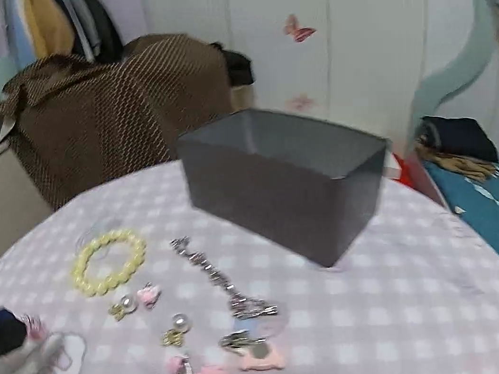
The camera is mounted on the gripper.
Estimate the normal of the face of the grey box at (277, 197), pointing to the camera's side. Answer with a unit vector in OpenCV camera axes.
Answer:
(-0.63, 0.43, -0.65)
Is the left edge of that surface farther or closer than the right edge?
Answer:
farther
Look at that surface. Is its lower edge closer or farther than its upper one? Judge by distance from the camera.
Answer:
farther
